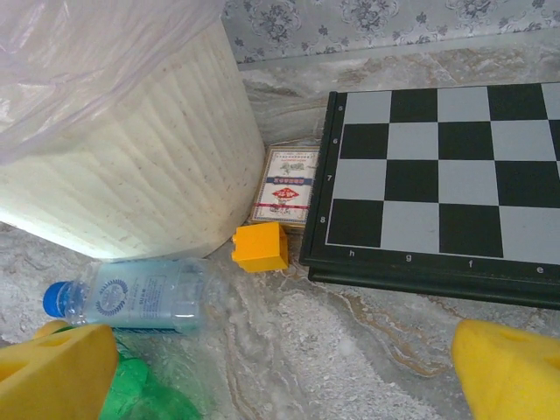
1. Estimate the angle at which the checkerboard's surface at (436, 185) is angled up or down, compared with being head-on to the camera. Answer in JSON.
{"direction": "up", "degrees": 33}
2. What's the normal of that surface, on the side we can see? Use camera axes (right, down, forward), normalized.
[-0.26, -0.48, -0.84]
